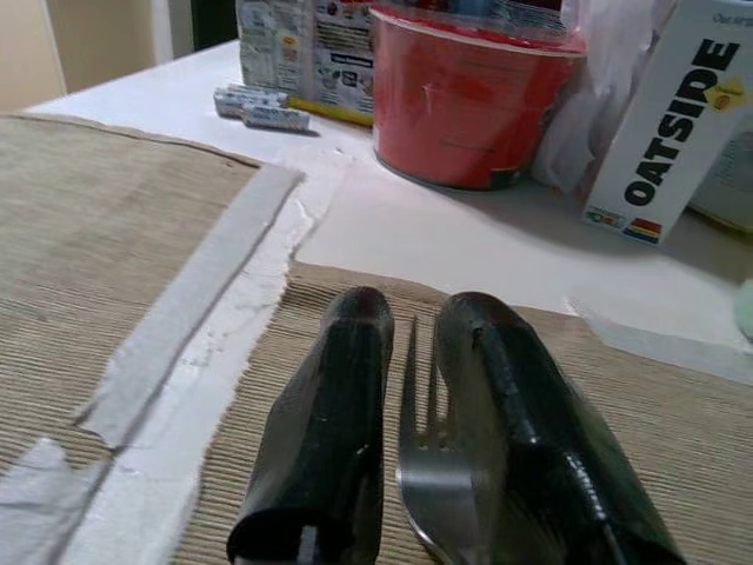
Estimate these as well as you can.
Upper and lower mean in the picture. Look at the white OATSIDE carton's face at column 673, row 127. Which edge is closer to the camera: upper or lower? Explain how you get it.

Normal (right, down, forward): [-0.50, 0.55, -0.67]
Result: Upper.

